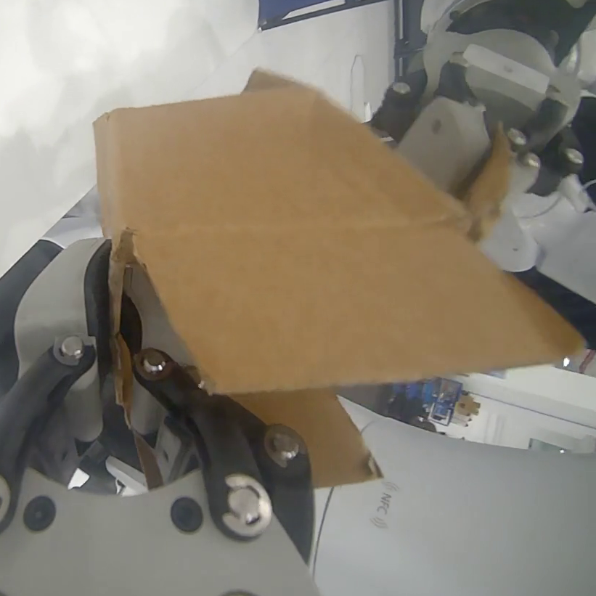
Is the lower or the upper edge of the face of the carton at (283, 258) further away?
the upper edge

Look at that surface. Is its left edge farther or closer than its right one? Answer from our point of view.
closer

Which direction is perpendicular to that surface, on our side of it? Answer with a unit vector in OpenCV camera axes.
x=0.34, y=-0.48, z=-0.81

